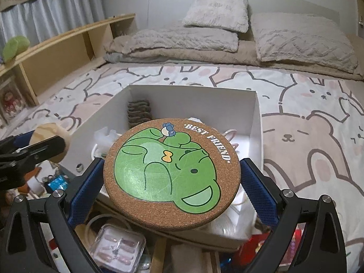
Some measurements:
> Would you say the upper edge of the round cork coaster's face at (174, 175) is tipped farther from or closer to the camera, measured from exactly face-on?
Farther from the camera
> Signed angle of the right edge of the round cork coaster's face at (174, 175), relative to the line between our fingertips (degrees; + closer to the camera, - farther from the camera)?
1
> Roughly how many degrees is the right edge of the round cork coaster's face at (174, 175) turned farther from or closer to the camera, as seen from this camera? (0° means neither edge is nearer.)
0 degrees
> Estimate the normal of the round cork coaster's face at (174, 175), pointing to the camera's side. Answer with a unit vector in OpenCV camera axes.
[0.03, -0.69, -0.72]
